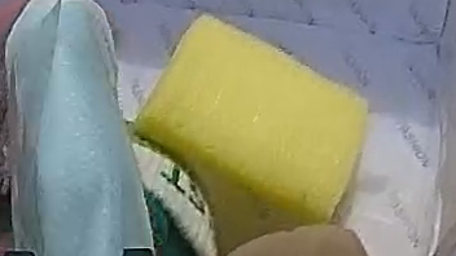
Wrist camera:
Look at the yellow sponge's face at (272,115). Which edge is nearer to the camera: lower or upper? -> The lower edge.
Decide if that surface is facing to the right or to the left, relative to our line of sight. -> To the right.
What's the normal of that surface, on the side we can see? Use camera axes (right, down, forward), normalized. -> x=0.40, y=-0.62, z=-0.68
